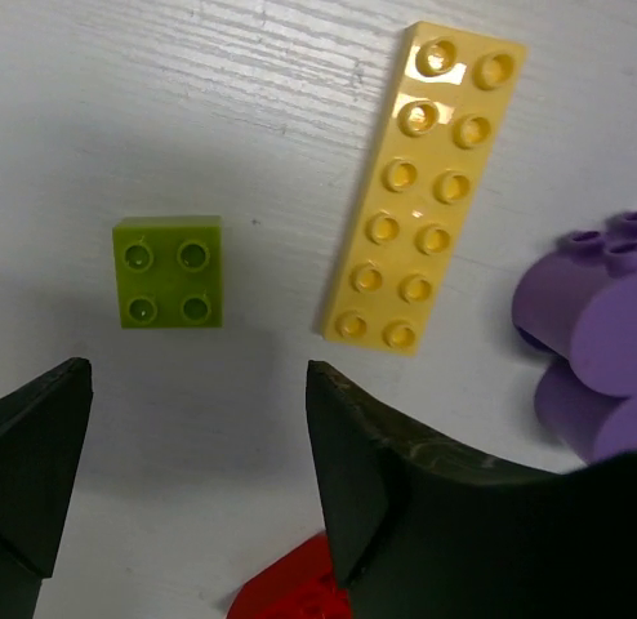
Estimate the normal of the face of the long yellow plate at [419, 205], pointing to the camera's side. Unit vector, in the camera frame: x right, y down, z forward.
(0.15, 0.34, -0.93)
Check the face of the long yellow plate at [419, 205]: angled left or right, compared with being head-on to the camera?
Right.
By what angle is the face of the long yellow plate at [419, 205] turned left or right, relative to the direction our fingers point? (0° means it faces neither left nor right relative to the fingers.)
2° left.
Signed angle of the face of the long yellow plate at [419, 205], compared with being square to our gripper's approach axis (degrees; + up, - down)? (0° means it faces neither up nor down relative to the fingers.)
30
